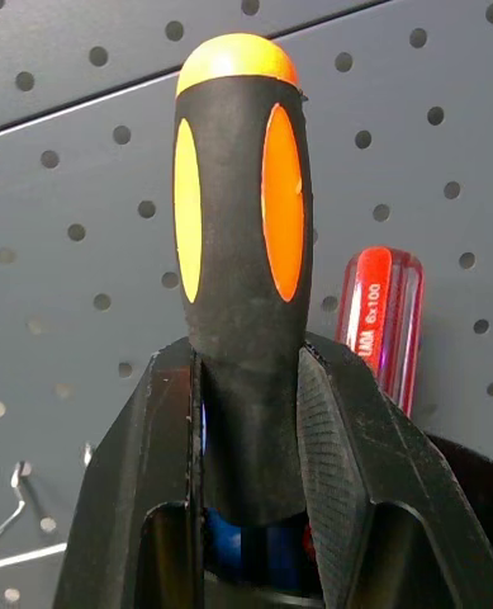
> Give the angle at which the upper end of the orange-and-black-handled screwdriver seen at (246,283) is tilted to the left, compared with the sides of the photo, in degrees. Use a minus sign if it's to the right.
1
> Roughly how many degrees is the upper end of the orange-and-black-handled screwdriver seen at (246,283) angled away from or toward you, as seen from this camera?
Toward by 4°
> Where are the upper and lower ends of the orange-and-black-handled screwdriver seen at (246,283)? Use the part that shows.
(242,33) and (249,524)
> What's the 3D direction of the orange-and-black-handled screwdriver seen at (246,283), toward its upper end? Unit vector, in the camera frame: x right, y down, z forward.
[-0.01, -0.99, -0.10]
